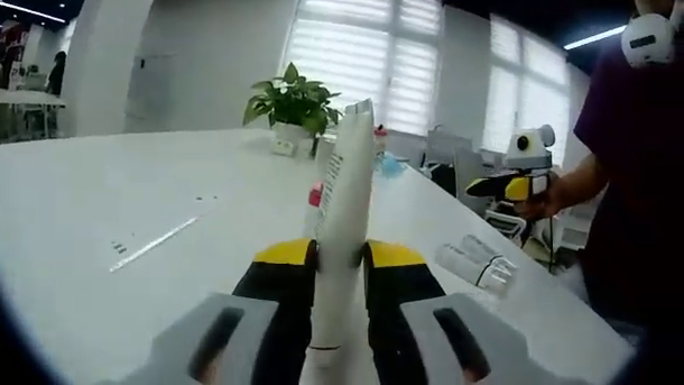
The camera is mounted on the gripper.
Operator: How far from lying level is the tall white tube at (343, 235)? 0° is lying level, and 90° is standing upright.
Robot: 82°
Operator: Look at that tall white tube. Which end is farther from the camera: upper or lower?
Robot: lower
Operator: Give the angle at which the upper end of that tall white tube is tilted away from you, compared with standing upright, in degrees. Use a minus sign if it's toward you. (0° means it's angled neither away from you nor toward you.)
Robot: 7
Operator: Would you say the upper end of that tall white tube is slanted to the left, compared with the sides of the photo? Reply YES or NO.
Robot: NO
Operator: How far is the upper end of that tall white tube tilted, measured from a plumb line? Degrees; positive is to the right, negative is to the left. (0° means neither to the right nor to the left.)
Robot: -4
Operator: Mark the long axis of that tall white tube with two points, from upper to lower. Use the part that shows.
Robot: (361, 100) and (321, 365)
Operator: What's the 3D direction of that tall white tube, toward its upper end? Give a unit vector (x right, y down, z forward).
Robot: [0.13, -0.98, -0.17]
